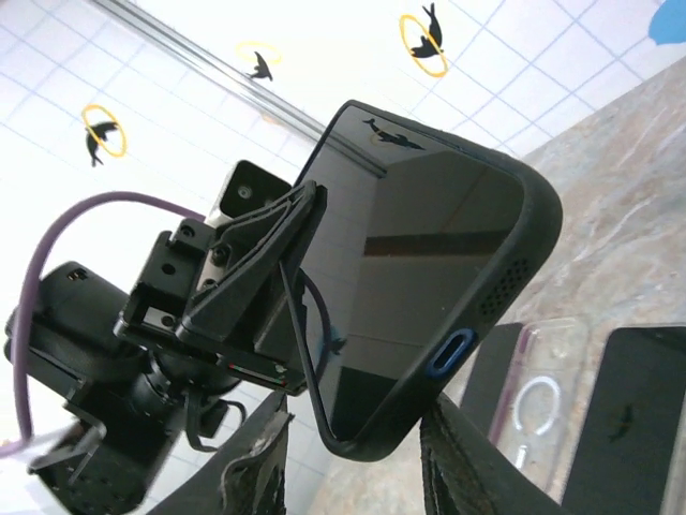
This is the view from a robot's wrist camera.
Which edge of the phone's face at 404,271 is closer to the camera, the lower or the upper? Lower
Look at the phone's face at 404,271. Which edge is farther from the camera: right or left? Left
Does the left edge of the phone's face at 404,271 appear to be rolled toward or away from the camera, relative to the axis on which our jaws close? Away
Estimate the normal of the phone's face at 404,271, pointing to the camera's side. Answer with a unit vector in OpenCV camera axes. [-0.83, -0.39, -0.39]
